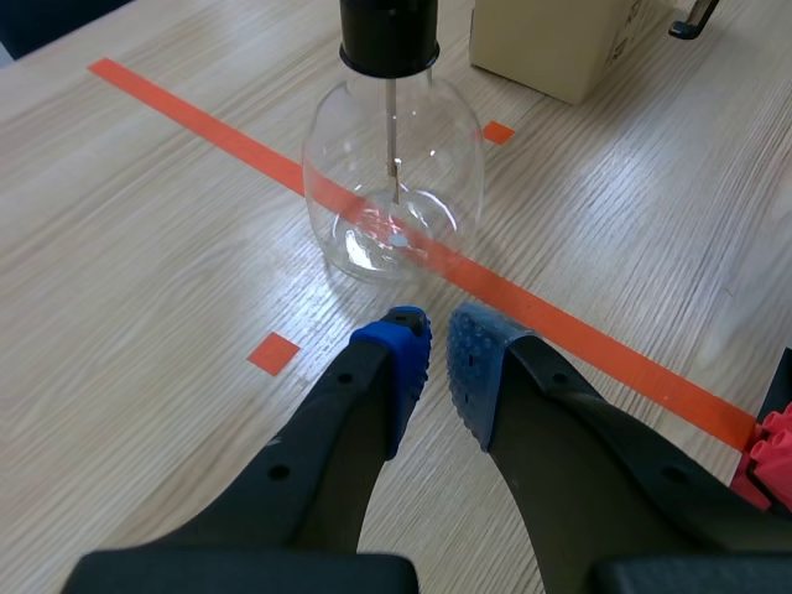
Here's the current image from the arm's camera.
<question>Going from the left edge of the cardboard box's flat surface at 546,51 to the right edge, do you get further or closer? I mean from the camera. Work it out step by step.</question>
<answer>Normal (right, down, forward): (-0.61, 0.68, -0.41)
Result: closer</answer>
